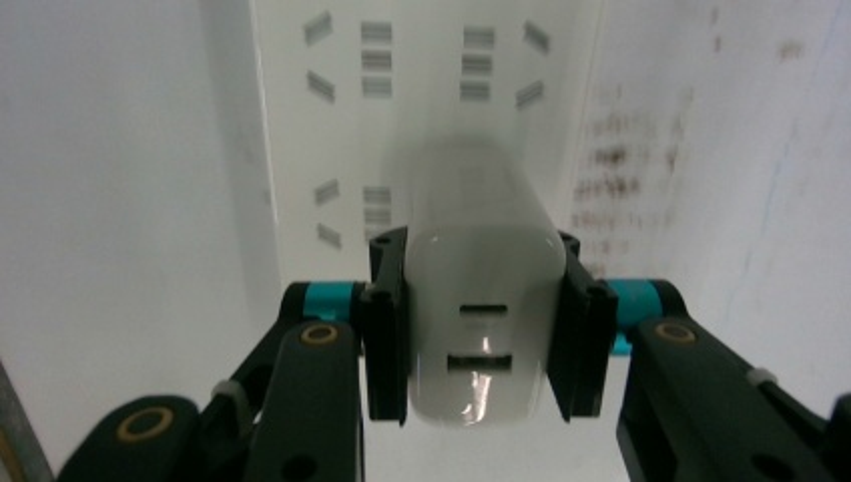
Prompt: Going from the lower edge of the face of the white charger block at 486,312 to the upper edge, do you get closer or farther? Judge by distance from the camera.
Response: Closer.

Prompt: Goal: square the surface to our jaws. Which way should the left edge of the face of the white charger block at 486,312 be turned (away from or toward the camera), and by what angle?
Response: Turn it away from the camera by 2 degrees.

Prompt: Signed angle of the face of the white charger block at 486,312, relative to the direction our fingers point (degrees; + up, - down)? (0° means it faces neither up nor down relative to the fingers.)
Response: -6

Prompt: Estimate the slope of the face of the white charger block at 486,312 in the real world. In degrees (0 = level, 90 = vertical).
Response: 2 degrees.

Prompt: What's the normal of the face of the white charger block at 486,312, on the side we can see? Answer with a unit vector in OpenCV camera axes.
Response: (0.04, 0.40, -0.92)

